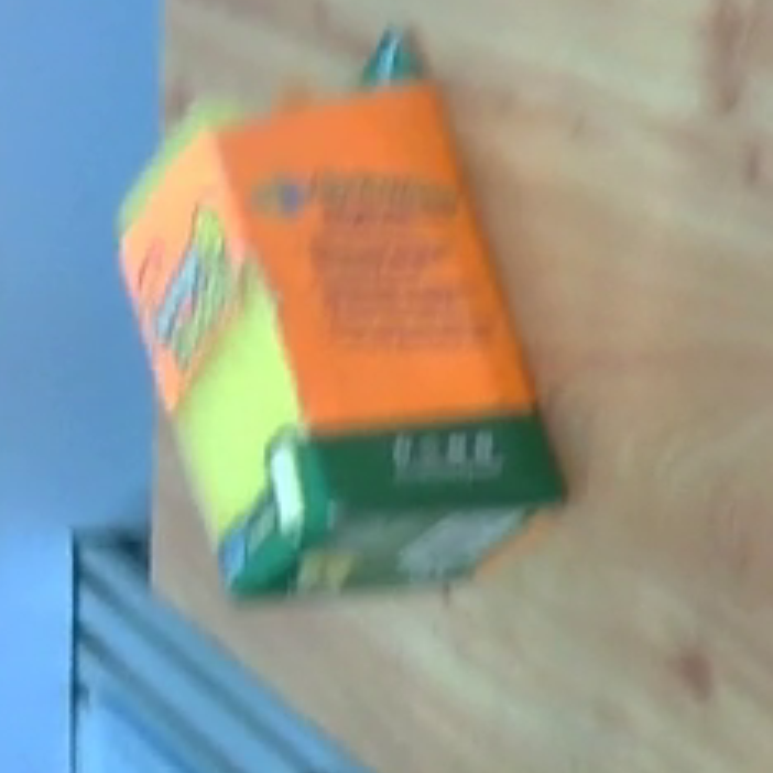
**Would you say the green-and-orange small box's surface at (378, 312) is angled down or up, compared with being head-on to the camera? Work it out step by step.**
Normal (right, down, forward): (0.36, -0.42, -0.83)
Result: up

